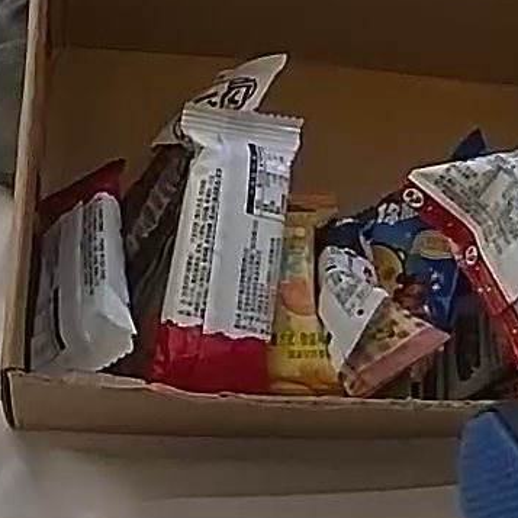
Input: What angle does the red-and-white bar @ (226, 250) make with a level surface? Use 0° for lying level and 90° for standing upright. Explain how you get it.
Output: Ends: upper (248, 108); lower (202, 392)
Axis, lower to upper (right, down, forward): [0.14, -0.96, 0.25]
Up: [0.22, -0.68, -0.70]
Result: 30°
